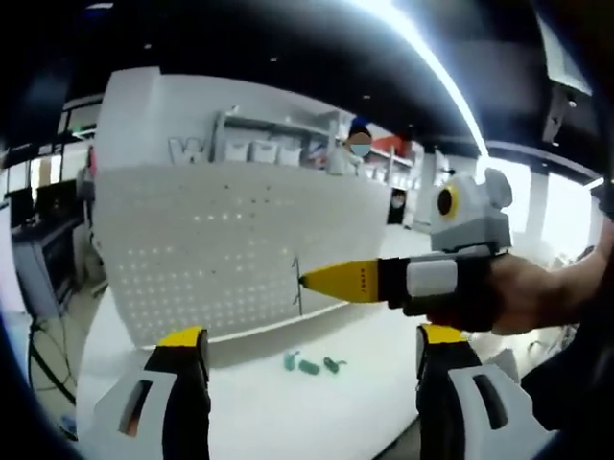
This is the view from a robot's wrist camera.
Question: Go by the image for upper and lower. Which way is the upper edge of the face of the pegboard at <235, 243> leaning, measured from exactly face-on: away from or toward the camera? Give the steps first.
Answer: Normal (right, down, forward): x=0.56, y=0.26, z=-0.79
Result: toward

